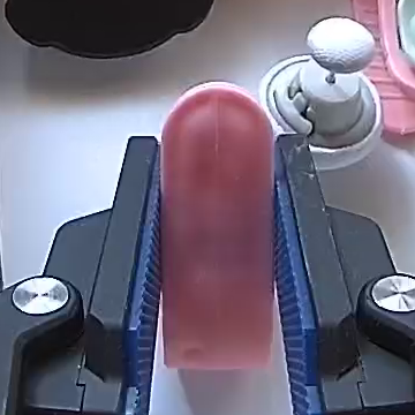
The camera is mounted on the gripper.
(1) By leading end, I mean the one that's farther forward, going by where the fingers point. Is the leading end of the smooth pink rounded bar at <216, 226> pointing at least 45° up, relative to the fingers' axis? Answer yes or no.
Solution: Yes
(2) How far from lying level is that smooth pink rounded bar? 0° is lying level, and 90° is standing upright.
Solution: 21°
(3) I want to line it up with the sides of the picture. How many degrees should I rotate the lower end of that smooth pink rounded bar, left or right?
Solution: Turn it left by 1°
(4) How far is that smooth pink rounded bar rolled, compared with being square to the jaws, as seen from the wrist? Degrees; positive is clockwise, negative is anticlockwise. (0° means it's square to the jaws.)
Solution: -1
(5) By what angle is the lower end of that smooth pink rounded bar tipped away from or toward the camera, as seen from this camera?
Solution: Away by 2°
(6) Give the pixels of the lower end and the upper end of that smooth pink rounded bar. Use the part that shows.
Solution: <218, 369> and <214, 83>
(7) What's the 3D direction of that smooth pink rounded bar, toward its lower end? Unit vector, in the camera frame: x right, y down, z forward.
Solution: x=0.01, y=1.00, z=0.00
